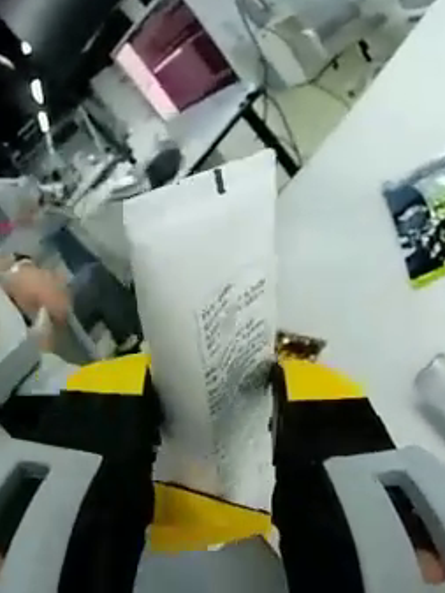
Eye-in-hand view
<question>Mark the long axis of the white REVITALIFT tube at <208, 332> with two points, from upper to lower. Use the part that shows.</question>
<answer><205, 151> and <210, 509></answer>
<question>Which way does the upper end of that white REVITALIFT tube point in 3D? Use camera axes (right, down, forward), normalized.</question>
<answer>(0.00, -0.89, -0.45)</answer>
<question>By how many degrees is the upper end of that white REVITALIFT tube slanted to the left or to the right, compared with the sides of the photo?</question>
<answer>Left by 1 deg.</answer>
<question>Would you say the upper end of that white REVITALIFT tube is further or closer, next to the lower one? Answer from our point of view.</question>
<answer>Closer.</answer>
